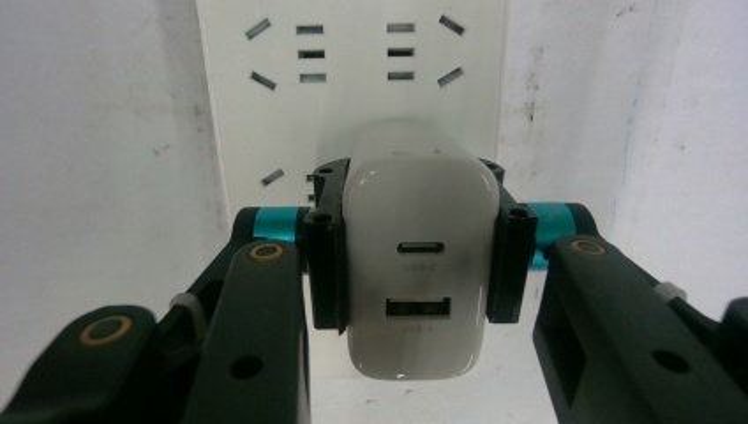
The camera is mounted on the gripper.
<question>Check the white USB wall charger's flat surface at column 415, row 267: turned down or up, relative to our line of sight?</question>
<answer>Down</answer>
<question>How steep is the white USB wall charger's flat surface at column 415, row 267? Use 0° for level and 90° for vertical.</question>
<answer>2 deg</answer>
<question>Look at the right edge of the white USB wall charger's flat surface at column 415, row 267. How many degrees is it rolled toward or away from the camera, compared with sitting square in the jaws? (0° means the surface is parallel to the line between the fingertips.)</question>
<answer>1 deg toward</answer>
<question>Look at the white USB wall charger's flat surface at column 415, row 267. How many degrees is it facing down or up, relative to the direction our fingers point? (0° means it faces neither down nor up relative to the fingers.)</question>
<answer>1 deg down</answer>
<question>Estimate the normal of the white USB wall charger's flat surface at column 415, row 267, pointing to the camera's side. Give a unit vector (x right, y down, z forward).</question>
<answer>x=-0.01, y=0.32, z=-0.95</answer>
